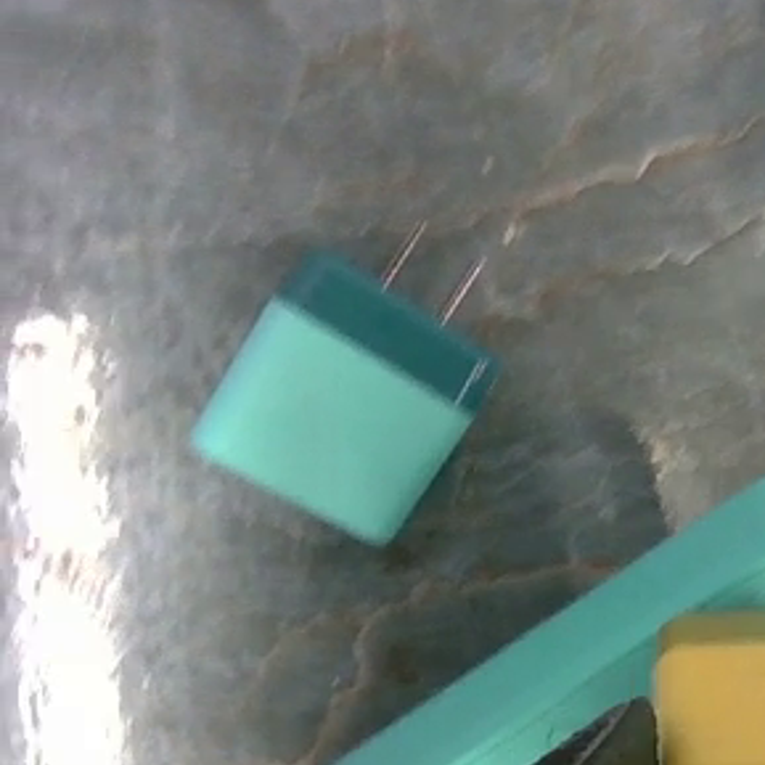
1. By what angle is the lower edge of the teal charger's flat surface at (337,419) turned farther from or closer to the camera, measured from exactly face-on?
7° farther
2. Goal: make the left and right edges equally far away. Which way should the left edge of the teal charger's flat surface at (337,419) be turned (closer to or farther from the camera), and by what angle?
Turn it 4° farther from the camera
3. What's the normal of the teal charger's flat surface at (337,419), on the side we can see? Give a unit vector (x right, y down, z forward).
(0.10, 0.10, -0.99)
